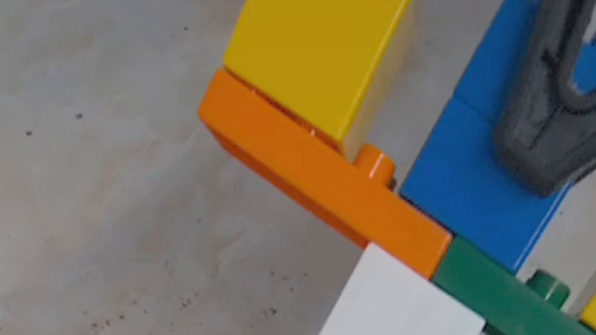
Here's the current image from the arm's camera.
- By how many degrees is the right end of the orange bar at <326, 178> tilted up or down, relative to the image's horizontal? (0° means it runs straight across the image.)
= Down by 35°.
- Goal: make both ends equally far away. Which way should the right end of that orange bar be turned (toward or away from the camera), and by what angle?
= Turn it away from the camera by 6°.
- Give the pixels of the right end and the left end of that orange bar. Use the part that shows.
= <442, 259> and <205, 95>
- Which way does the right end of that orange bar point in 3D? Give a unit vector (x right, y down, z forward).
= x=0.86, y=0.50, z=-0.13
